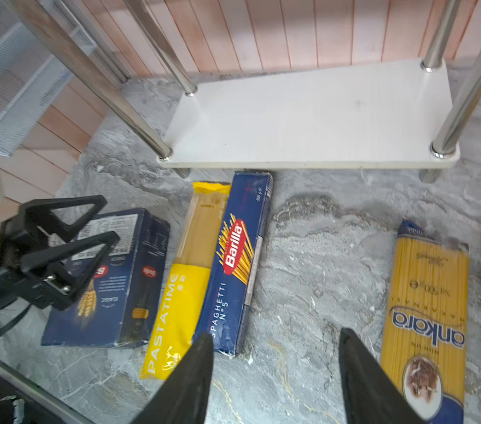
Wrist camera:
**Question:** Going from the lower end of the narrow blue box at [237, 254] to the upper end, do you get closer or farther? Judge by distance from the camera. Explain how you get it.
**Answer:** Ends: upper [256, 169]; lower [214, 352]
Axis, lower to upper (right, down, forward): [0.23, -0.91, 0.35]
Result: farther

